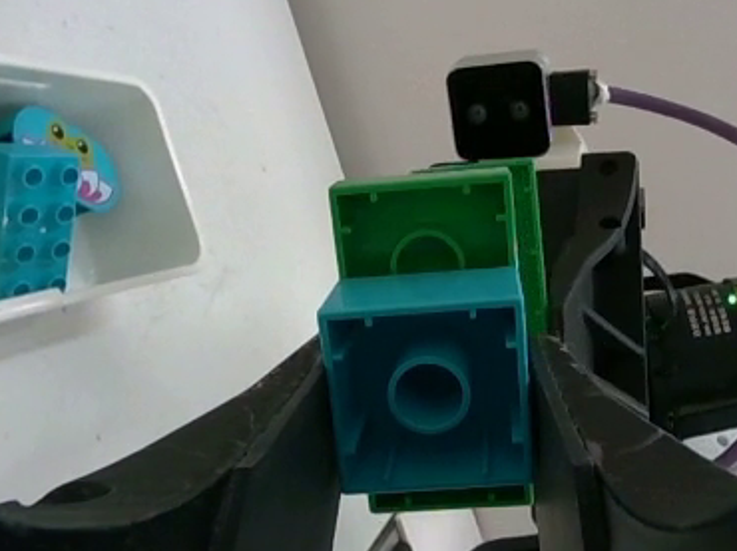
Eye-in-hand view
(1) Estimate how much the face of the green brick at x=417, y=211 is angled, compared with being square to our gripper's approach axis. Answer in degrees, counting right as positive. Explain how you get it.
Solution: Normal (right, down, forward): x=-0.10, y=0.25, z=-0.96
Fingers: x=0.09, y=-0.79, z=0.61
Result: 3
